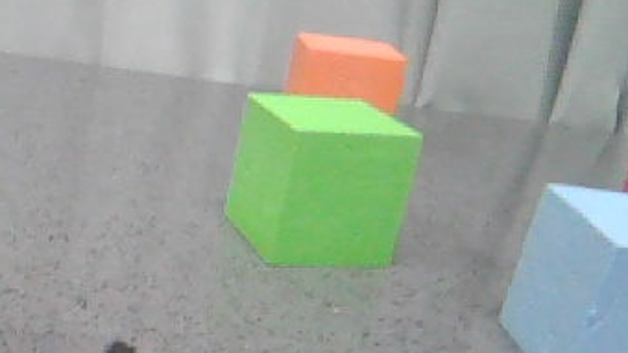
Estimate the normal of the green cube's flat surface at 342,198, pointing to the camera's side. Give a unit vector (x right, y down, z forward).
[0.40, 0.32, -0.85]
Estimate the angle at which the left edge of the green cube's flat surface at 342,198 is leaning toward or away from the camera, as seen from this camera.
27° toward
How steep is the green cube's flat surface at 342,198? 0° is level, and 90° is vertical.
89°
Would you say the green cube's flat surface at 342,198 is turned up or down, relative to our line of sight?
Down
